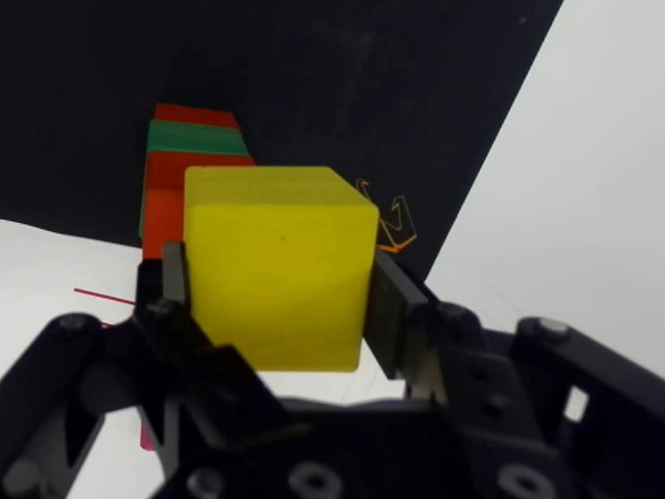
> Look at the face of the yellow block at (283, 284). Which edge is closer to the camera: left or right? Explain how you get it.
Normal (right, down, forward): (0.23, 0.34, -0.91)
Result: Left
